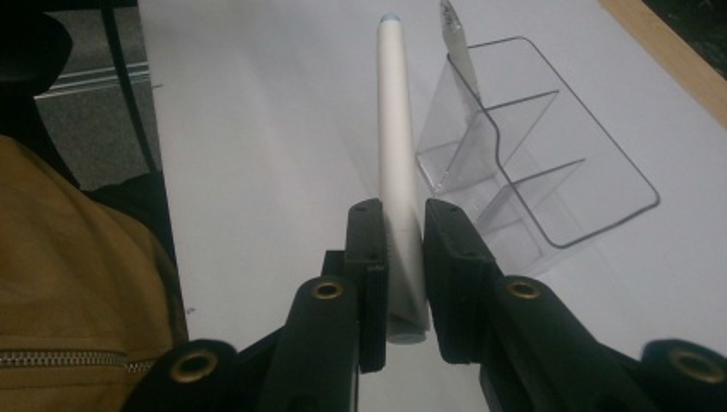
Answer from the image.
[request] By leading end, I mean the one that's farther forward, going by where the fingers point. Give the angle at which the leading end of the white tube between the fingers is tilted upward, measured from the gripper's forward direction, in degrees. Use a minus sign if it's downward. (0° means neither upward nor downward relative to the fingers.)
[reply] 43
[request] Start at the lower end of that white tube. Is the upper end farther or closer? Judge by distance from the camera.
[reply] Farther
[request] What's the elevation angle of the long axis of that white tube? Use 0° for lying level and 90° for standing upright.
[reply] 1°
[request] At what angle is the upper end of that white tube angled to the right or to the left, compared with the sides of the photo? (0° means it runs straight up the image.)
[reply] Left by 4°
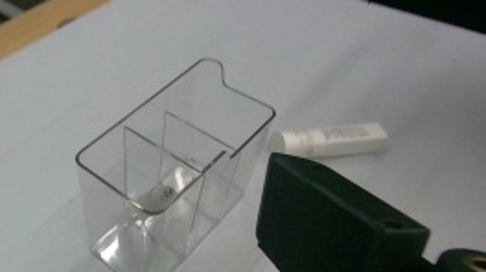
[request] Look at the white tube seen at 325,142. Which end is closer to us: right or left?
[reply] Left
